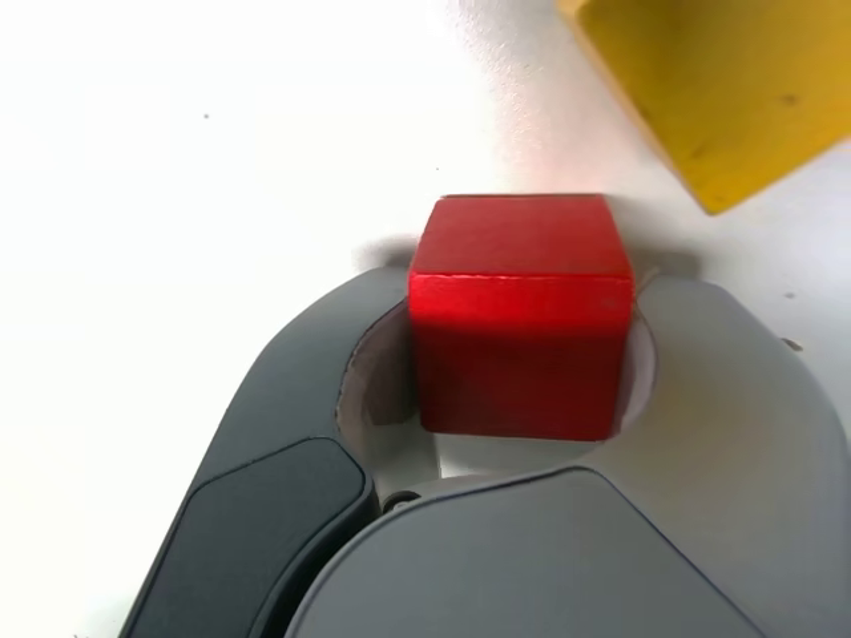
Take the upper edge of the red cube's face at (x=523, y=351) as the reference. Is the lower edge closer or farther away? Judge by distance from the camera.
farther away
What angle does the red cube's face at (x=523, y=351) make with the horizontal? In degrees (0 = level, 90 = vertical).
1°
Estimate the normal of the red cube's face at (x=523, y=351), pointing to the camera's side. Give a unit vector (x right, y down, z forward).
(-0.16, 0.51, -0.84)
